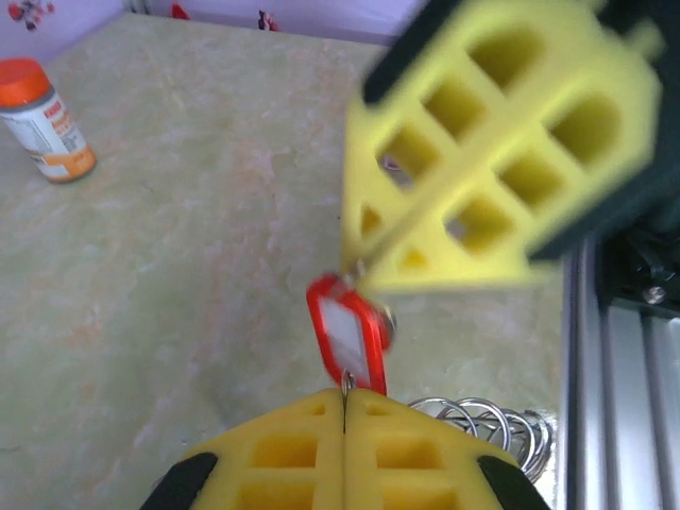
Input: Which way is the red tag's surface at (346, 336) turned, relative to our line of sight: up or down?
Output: down
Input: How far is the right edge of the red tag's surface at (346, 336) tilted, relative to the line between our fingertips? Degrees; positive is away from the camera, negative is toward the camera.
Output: -40
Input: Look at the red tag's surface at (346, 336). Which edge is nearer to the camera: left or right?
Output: right
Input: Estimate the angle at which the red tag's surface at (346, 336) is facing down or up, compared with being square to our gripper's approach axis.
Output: 6° down
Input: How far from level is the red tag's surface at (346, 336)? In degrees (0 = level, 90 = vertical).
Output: 77°
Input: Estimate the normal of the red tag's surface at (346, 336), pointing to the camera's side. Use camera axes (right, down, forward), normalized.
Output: x=-0.66, y=0.43, z=-0.61
